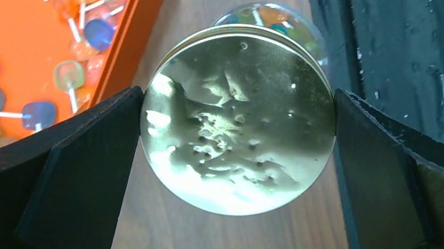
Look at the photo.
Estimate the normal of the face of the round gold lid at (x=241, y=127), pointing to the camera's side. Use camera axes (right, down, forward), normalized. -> [-0.18, 0.36, -0.92]
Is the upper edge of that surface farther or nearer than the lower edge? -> nearer
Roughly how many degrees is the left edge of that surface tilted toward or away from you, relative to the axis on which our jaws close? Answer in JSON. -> {"direction": "away", "degrees": 5}
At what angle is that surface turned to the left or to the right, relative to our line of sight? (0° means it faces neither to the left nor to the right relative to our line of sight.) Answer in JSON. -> {"direction": "left", "degrees": 7}
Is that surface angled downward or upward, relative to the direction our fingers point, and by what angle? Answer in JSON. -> {"direction": "up", "degrees": 41}
